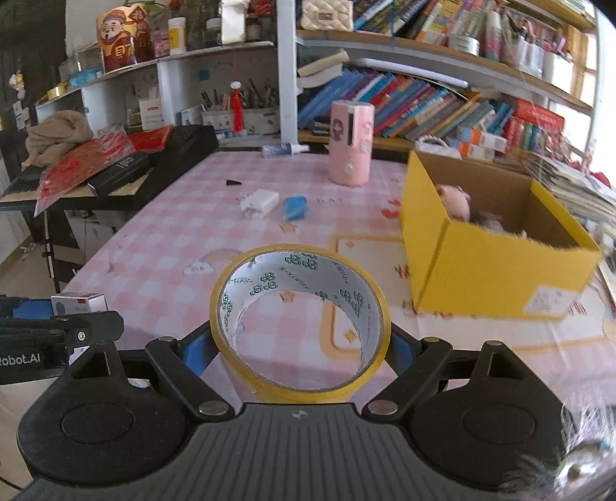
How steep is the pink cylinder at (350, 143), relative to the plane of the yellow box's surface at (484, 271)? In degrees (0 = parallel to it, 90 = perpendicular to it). 2°
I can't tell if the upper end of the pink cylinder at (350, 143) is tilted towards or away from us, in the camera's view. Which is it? towards
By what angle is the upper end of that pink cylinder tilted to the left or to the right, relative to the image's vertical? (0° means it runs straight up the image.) 1° right
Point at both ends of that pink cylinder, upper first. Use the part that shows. (350, 100) and (348, 186)
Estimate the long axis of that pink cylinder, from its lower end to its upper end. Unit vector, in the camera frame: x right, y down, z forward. x=-0.02, y=-0.81, z=-0.58
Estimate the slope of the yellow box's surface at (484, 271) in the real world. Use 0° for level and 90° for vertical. 89°
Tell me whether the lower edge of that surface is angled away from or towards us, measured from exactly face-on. away
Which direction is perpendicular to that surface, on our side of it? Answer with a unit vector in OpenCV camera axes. x=-0.18, y=0.61, z=-0.78
